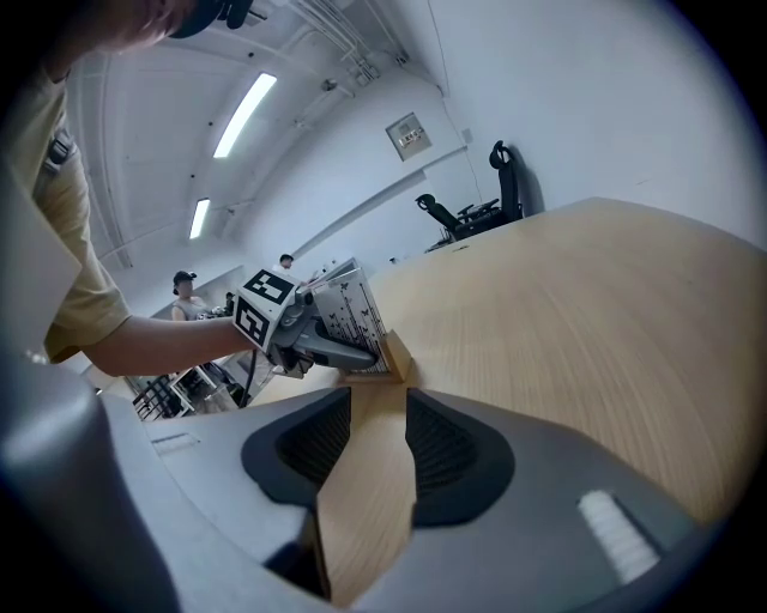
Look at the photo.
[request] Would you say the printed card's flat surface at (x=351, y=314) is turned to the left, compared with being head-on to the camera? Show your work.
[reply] Normal (right, down, forward): [-0.32, 0.29, -0.90]
Result: yep
